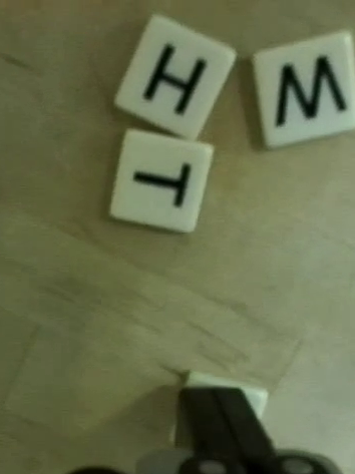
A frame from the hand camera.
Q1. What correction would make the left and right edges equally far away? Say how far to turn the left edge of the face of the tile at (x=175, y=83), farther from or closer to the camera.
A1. Turn it farther from the camera by 1 degree.

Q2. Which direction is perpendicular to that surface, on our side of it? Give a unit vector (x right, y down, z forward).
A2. x=0.02, y=0.17, z=-0.99

